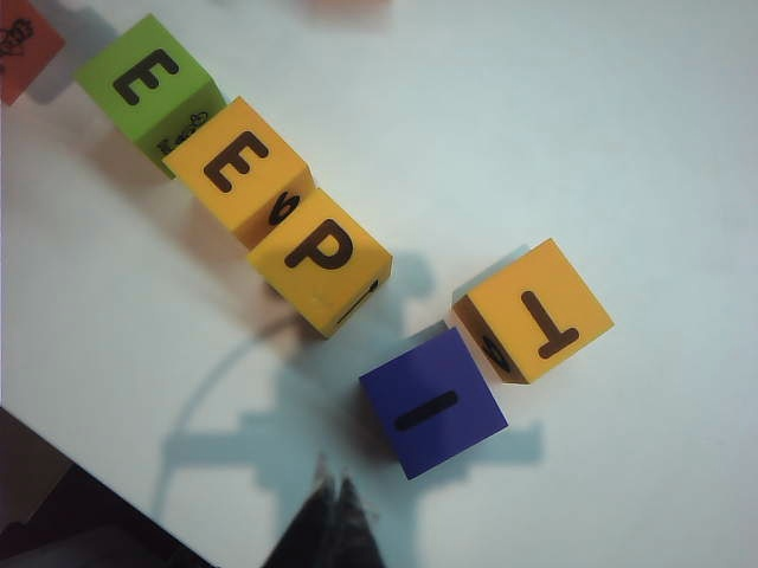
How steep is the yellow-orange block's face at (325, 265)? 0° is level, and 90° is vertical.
1 degree.
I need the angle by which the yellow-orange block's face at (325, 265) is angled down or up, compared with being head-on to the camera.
12 degrees up.
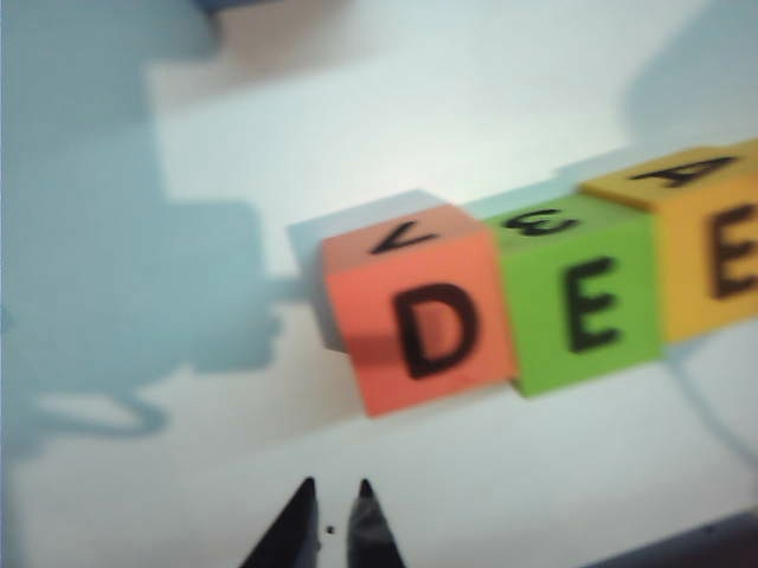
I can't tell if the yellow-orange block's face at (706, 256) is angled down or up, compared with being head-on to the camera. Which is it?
Down.
